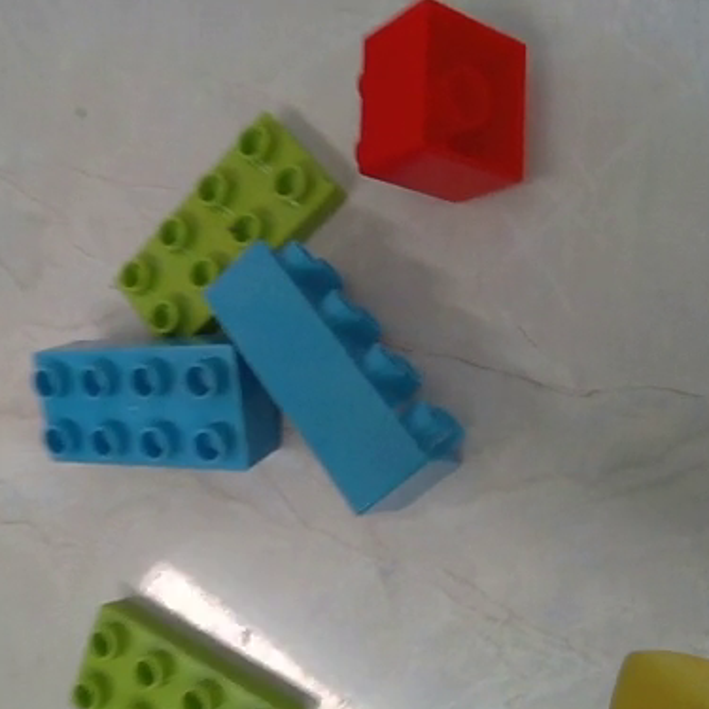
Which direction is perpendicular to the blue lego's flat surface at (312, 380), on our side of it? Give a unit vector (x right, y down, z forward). x=-0.33, y=-0.15, z=-0.93
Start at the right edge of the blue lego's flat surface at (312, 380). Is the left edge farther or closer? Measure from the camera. farther
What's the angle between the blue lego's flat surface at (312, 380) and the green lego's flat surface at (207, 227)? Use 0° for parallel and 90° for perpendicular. 1 degree
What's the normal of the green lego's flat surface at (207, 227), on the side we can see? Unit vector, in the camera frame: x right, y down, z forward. x=-0.33, y=-0.16, z=-0.93
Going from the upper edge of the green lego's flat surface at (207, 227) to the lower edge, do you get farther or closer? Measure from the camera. closer
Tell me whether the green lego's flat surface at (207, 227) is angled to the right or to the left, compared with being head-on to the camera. to the left
